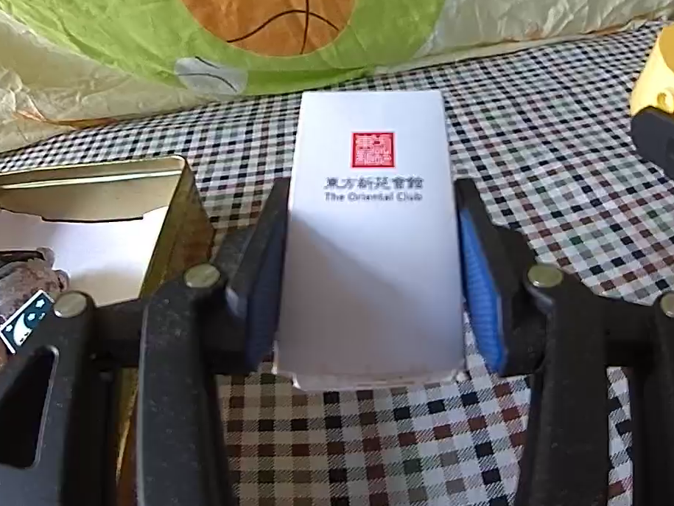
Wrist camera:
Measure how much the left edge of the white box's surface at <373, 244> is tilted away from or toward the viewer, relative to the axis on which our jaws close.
away by 2°
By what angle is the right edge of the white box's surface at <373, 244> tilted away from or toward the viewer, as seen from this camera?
toward by 2°
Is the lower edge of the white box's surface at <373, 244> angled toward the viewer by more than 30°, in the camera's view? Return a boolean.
false
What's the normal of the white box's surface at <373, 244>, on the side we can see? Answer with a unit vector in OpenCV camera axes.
(-0.10, -0.30, -0.95)
